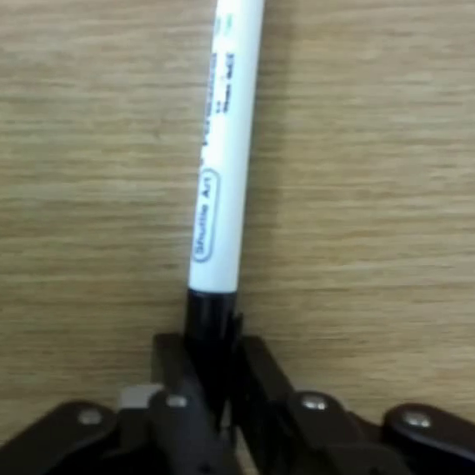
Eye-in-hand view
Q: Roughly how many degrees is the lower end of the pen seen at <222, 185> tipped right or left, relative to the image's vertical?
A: Left by 4°.
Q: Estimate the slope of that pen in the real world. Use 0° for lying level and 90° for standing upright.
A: 2°.
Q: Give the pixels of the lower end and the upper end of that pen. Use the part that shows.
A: <209, 350> and <236, 0>
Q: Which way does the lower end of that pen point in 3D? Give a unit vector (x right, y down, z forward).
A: x=-0.07, y=1.00, z=0.06
